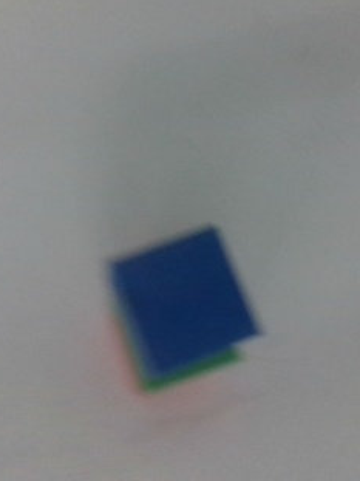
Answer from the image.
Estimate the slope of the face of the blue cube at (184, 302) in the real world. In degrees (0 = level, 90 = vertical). 3°
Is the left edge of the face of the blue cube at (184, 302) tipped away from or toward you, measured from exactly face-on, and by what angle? toward me by 6°
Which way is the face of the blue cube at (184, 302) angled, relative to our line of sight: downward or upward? upward
